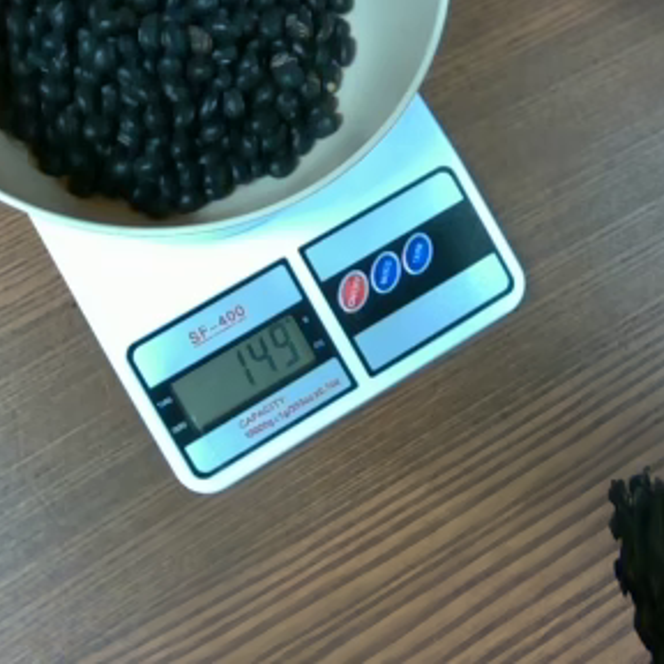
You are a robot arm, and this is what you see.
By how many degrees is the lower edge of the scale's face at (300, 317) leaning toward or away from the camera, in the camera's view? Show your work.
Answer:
Normal (right, down, forward): [0.18, 0.05, -0.98]
Result: Away by 1°.
